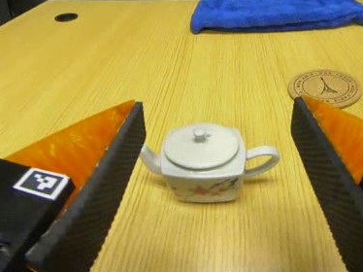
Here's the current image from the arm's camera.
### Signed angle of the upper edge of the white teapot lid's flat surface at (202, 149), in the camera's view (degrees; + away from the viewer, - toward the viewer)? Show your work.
Normal (right, down, forward): x=-0.14, y=-0.57, z=-0.81
Result: 32

